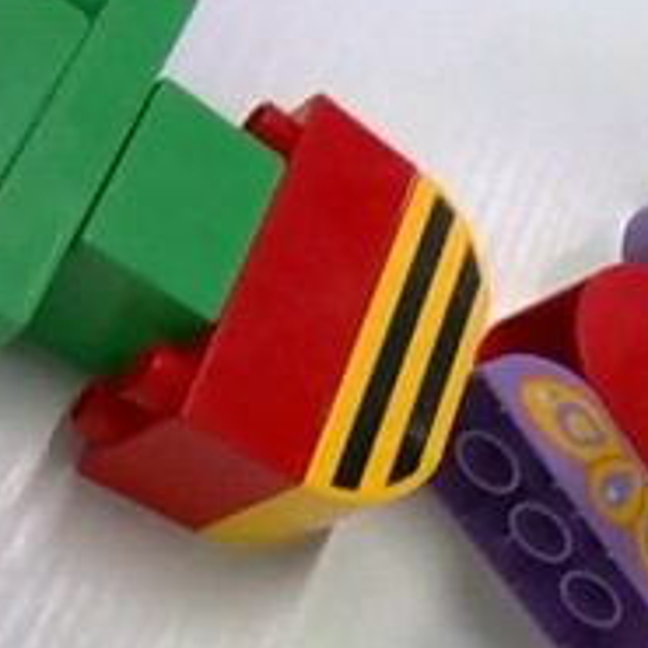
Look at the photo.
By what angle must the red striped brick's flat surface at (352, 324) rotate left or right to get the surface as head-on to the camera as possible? Turn it 35 degrees left
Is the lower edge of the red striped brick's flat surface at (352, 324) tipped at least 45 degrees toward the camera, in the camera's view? No
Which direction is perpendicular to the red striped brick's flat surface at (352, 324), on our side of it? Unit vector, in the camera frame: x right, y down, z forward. (0.52, -0.33, -0.79)
